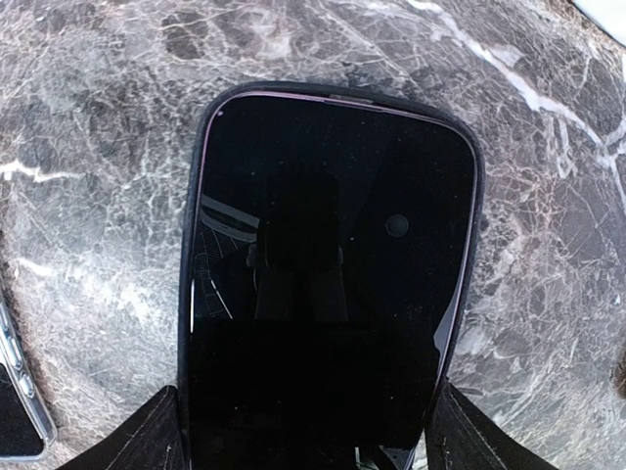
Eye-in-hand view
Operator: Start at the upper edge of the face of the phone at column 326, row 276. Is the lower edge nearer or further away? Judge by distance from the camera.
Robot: Further away.
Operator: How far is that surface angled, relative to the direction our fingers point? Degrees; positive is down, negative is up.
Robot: -21
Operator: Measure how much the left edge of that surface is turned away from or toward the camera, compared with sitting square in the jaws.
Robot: 1° toward.
